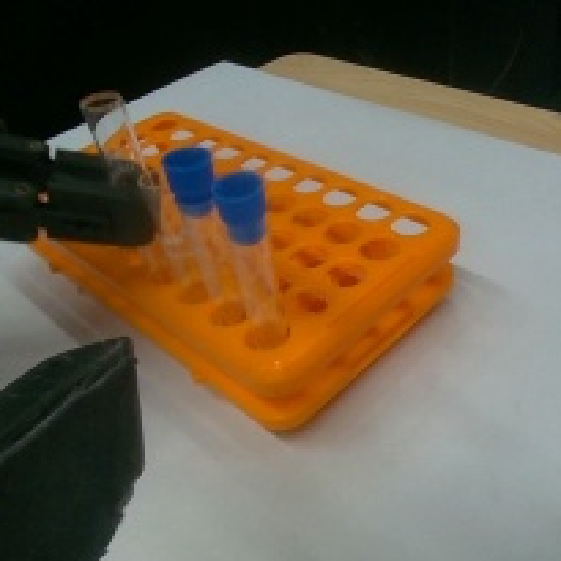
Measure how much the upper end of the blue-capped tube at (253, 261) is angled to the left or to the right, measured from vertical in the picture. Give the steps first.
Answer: Ends: upper (234, 172); lower (272, 346)
Result: 12° left
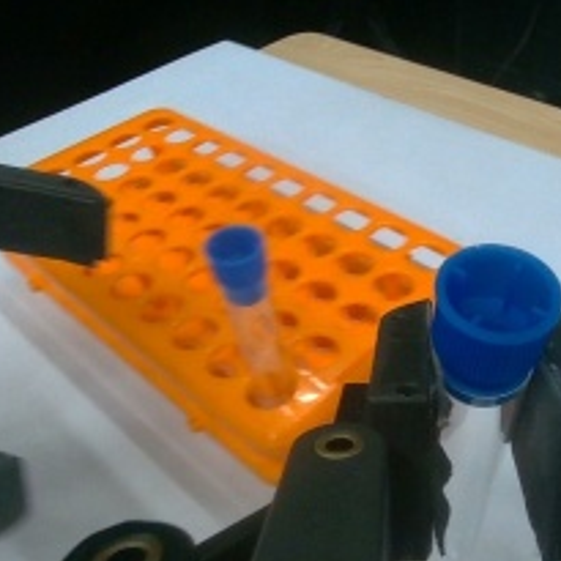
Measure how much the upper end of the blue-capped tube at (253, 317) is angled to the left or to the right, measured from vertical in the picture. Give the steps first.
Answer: Ends: upper (229, 227); lower (276, 406)
Result: 15° left
